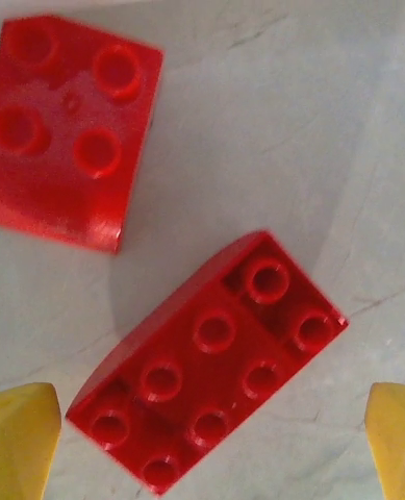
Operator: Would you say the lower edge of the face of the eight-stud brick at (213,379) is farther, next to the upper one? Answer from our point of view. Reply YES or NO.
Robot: YES
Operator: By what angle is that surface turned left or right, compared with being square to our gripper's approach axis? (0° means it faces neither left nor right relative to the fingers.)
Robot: 5 degrees right
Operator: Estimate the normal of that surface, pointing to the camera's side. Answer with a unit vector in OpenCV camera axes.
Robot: (0.07, 0.11, -0.99)
